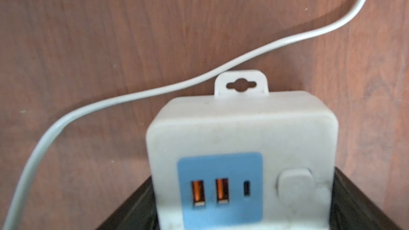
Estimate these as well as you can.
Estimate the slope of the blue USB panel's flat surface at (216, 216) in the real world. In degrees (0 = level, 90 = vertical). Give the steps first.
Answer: Normal (right, down, forward): (-0.13, 0.41, -0.90)
Up: (-0.11, 0.45, -0.89)
Result: 3°
